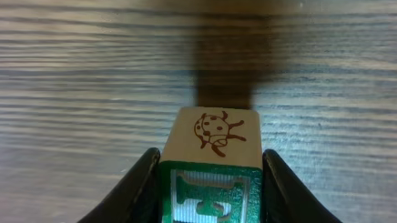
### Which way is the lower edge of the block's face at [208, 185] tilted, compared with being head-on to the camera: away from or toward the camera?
Away

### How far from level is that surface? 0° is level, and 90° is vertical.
4 deg

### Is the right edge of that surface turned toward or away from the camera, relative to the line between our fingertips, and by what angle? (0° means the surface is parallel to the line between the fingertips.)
3 deg toward

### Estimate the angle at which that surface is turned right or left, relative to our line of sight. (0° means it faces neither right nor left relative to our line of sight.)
5 deg left

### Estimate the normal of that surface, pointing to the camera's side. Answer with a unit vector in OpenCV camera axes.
[-0.10, 0.43, -0.90]

